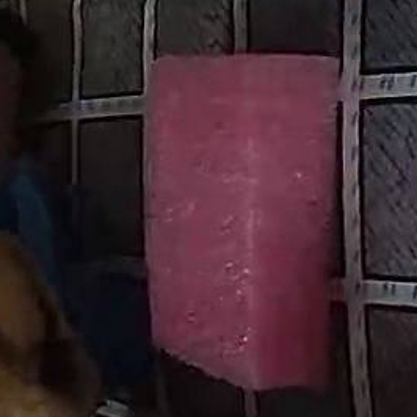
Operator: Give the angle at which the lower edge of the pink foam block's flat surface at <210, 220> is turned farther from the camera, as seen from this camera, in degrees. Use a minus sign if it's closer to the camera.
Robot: 8
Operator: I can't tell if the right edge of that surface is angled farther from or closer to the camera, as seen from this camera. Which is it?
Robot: Closer.
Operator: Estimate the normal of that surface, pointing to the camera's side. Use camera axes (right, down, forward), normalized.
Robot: [-0.79, 0.08, -0.60]
